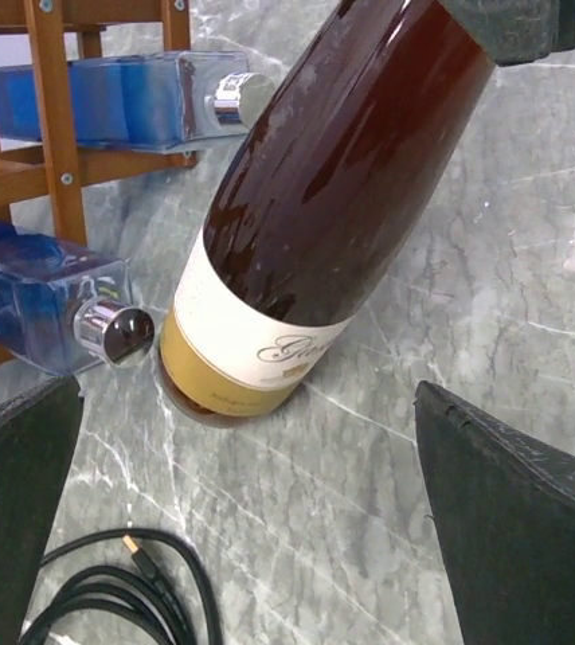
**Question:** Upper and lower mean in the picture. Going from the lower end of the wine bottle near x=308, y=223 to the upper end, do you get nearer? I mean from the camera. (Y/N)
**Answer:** Y

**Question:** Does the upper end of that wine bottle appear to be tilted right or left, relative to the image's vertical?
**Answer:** Right

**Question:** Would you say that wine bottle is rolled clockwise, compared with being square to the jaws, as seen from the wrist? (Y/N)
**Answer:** Y

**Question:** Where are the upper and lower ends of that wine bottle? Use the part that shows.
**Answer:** x=440, y=2 and x=192, y=417

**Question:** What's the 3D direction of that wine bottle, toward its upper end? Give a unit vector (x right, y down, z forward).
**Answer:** (0.44, -0.67, -0.60)

